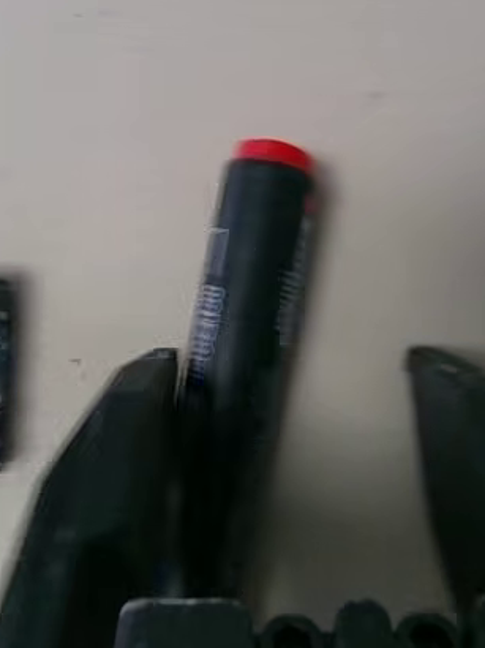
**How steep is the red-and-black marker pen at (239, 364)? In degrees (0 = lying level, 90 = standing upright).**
1 degree

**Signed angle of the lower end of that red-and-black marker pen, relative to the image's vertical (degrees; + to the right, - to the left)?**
-9

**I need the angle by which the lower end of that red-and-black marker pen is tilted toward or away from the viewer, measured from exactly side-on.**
6 degrees toward

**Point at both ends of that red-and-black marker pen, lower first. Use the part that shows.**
(202, 597) and (275, 140)

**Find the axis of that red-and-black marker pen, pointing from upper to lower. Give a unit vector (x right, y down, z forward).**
x=-0.16, y=0.98, z=-0.16

